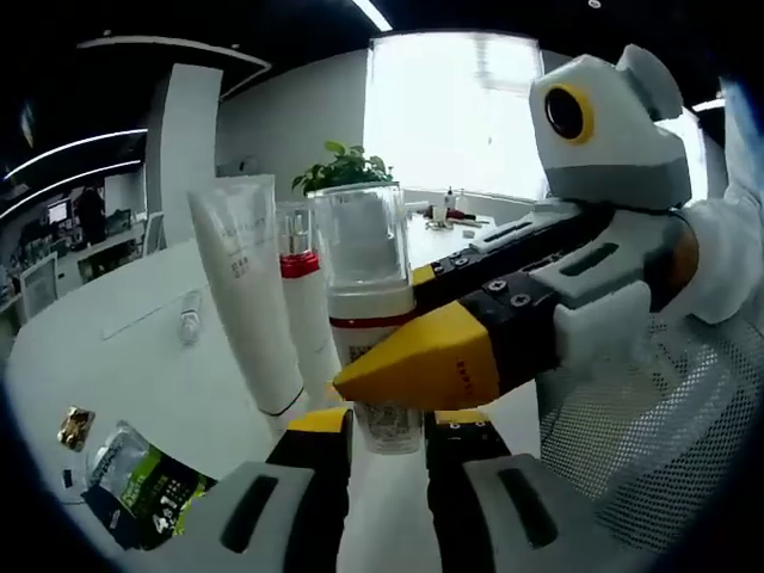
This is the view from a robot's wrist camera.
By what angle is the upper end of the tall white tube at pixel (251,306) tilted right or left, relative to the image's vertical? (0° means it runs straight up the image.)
Left by 14 degrees
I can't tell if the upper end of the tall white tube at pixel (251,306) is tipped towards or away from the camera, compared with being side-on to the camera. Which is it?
Towards the camera
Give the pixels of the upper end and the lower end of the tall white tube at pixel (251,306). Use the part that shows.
(231,176) and (295,430)
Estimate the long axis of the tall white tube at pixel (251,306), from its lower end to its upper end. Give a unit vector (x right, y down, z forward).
[-0.02, -0.92, -0.39]
